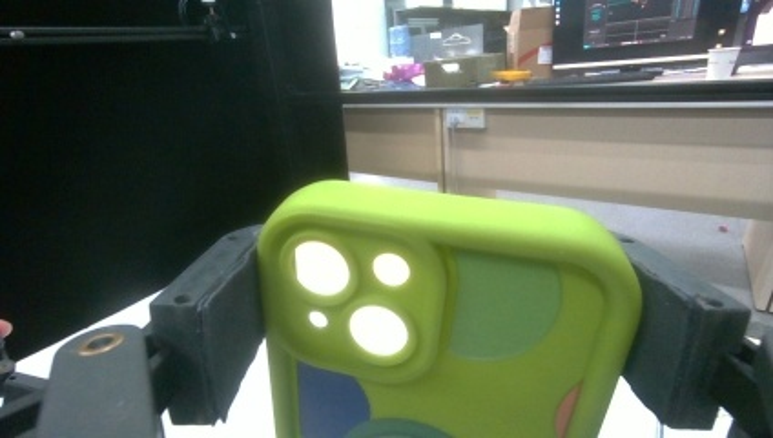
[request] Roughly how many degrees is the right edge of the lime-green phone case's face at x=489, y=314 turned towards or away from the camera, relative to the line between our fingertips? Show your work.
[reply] Normal (right, down, forward): (-0.18, 0.29, -0.94)
Line between the fingertips: (1.00, 0.01, 0.01)
Result: 10° towards.
